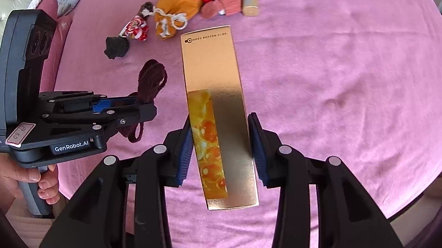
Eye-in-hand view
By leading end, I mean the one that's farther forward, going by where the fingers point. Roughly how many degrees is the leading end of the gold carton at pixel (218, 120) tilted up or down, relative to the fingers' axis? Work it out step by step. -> Ends: upper (204, 29); lower (234, 210)
Axis, lower to upper (right, down, forward): [-0.16, -0.98, -0.08]
Fingers: [0.00, -0.52, 0.85]
Result: 63° up
